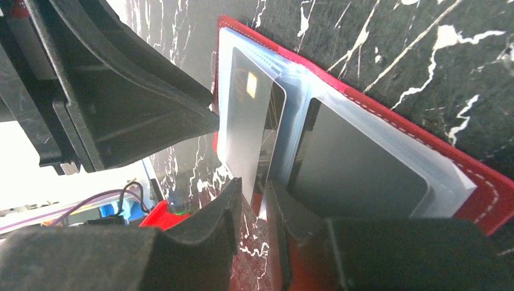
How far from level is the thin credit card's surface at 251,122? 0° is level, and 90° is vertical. 2°
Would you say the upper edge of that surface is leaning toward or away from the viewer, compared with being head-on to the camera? Toward the viewer
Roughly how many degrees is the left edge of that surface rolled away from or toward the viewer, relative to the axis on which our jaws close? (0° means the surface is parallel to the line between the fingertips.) Away from the viewer by 60°
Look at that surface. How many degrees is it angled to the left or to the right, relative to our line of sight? To the left by 61°
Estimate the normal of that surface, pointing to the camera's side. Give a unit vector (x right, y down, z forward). [-0.86, 0.17, -0.49]
